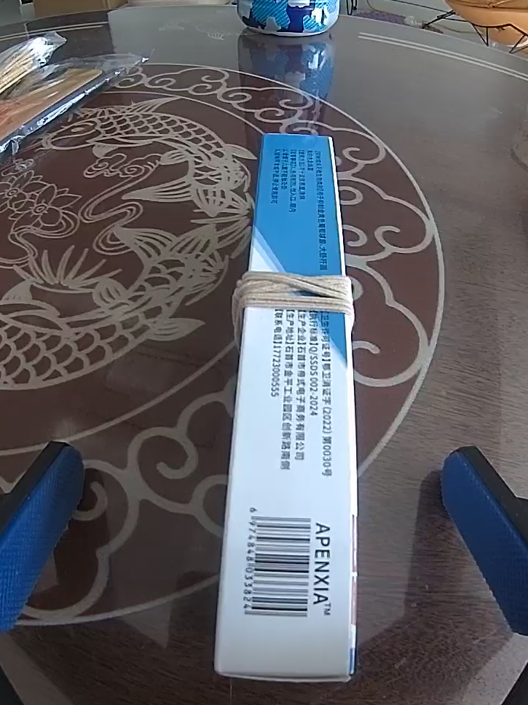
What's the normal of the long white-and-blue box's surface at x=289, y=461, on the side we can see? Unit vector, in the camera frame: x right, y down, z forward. [0.01, -0.51, -0.86]
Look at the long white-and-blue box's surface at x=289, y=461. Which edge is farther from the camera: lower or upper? The upper edge.
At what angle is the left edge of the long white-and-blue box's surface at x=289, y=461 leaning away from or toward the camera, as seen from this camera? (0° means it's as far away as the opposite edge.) Toward the camera by 4°.
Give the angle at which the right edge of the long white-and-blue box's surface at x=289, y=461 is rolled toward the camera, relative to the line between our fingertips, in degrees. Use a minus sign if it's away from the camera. 0
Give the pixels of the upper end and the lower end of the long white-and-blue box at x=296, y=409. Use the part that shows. x=298, y=134 and x=283, y=681
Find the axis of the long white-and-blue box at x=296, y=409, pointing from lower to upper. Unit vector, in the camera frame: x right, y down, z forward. [0.06, -0.86, 0.51]
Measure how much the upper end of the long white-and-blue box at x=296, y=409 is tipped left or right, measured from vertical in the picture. Right by 2°.
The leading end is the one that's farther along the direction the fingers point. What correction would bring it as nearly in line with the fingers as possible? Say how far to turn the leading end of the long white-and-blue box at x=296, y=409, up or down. Turn it down by 41°.
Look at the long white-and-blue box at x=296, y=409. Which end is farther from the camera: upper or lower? The upper end.
